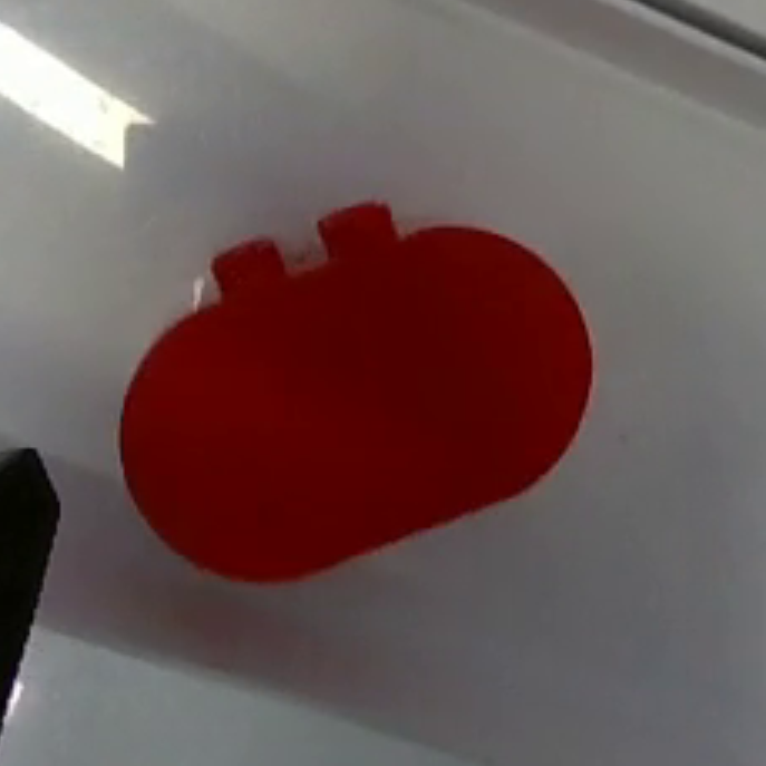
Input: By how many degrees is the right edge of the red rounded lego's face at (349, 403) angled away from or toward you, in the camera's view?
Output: 5 degrees away from me
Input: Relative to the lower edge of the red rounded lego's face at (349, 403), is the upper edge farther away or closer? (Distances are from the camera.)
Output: closer
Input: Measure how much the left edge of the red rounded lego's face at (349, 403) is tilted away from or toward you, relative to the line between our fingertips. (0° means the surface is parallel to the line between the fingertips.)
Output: 10 degrees toward me
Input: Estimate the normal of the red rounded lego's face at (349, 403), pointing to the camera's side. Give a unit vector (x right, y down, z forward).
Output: (0.11, 0.17, -0.98)
